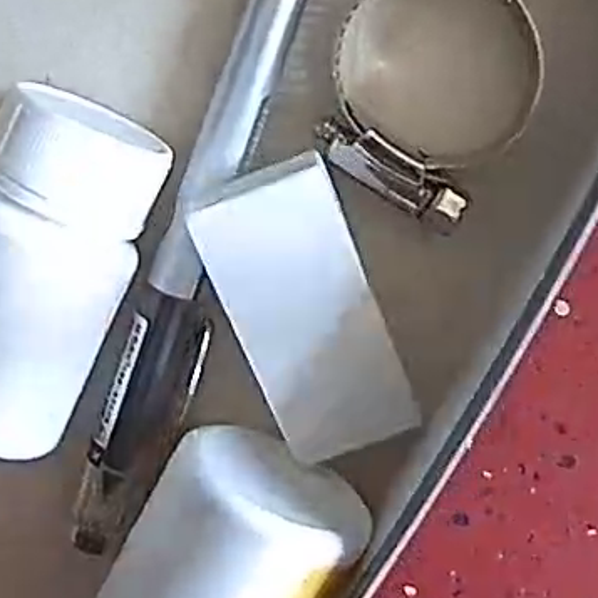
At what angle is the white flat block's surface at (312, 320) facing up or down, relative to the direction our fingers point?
13 deg up.
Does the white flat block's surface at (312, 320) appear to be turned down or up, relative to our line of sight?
Down.
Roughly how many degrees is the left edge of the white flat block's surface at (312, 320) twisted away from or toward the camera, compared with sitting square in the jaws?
5 deg toward.
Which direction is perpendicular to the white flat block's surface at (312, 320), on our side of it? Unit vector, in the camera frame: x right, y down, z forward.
(0.07, 0.29, -0.95)
